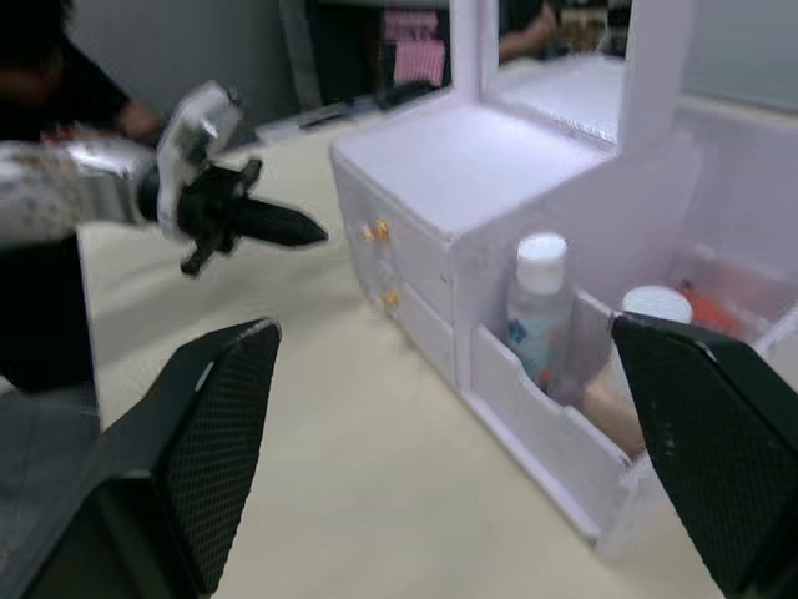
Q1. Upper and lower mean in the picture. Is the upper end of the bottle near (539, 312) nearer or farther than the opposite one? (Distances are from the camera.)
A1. nearer

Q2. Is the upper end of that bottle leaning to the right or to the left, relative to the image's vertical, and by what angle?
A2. left by 1°

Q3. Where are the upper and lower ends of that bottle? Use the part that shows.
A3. (537, 234) and (539, 392)

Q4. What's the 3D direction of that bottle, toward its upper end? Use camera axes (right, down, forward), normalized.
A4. [-0.17, -0.81, -0.56]

